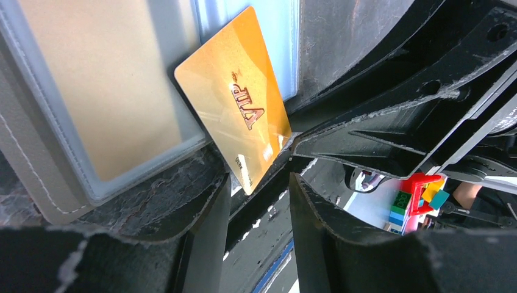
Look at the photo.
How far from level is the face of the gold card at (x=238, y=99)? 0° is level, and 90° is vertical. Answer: 0 deg.
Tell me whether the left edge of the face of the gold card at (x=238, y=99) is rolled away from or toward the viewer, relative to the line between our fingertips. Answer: Toward.
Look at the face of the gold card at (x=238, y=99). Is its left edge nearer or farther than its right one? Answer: Nearer.
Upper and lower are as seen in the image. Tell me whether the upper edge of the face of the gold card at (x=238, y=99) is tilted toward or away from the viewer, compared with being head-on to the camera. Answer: Toward.
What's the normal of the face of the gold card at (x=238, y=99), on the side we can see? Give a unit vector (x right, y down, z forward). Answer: [0.76, 0.25, -0.60]
